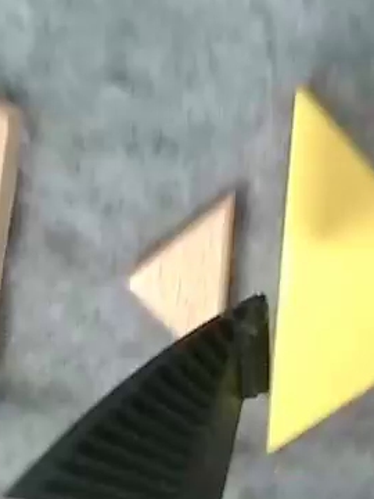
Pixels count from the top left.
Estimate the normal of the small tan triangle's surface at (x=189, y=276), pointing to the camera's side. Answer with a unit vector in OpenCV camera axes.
x=-0.27, y=0.40, z=-0.87
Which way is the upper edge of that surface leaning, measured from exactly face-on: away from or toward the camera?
toward the camera
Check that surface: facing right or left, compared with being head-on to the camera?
left
